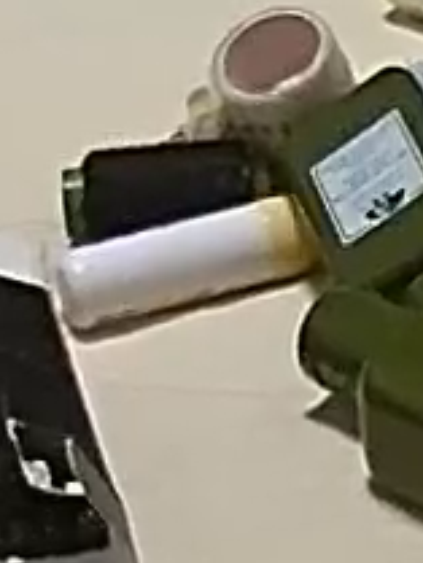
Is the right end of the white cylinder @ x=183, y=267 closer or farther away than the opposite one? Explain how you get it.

Ends: right x=309, y=230; left x=57, y=304
Axis, left to right (right, down, forward): x=0.94, y=-0.27, z=0.22
Result: Farther away

